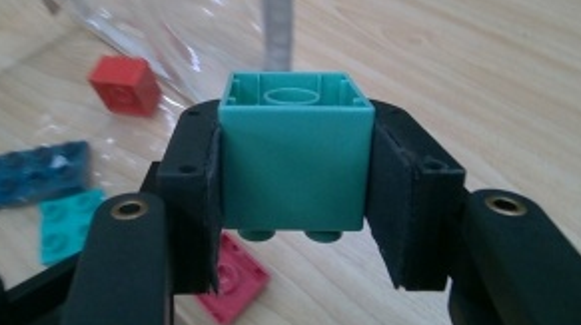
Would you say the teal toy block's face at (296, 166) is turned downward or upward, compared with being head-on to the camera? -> down
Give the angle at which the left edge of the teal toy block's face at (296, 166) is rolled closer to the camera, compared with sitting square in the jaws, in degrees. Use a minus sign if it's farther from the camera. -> -2
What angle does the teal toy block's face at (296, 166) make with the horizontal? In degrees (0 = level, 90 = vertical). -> 49°
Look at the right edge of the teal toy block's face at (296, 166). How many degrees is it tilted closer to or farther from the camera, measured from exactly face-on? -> farther by 4°
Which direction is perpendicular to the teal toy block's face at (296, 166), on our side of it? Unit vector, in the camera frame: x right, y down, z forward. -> (0.05, 0.36, -0.93)
